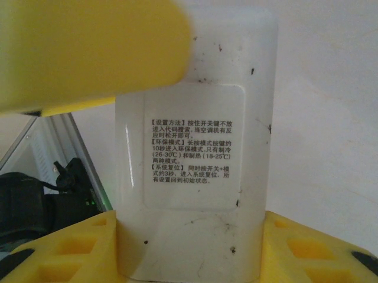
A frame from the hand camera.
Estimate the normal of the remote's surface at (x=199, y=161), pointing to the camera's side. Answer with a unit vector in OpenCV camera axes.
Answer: x=-0.03, y=0.09, z=-1.00
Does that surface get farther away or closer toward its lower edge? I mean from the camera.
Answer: Farther away.
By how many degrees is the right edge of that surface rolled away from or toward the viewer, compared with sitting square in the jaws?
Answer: Toward by 2°.
